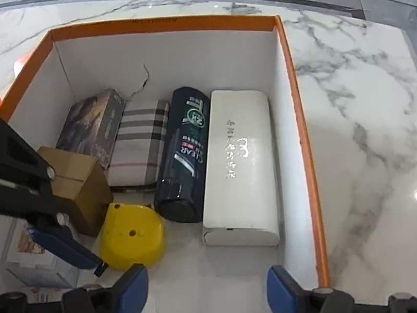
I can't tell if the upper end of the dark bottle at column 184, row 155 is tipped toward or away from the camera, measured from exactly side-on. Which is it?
away
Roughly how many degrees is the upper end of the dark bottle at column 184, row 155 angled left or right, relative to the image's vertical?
5° right
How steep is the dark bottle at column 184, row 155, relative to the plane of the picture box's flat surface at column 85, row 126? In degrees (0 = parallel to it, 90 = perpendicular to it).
1°
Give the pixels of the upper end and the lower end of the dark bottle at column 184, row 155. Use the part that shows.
column 190, row 87 and column 178, row 222
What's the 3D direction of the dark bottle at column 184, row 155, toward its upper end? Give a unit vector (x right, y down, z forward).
(0.03, -0.79, 0.62)
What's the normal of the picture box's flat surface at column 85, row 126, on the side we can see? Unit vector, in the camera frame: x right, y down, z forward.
(-0.40, -0.59, -0.70)
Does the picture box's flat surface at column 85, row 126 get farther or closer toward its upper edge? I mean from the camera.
farther
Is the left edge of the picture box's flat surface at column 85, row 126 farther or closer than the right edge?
farther
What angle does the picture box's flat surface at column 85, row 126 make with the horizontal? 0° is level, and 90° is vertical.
21°
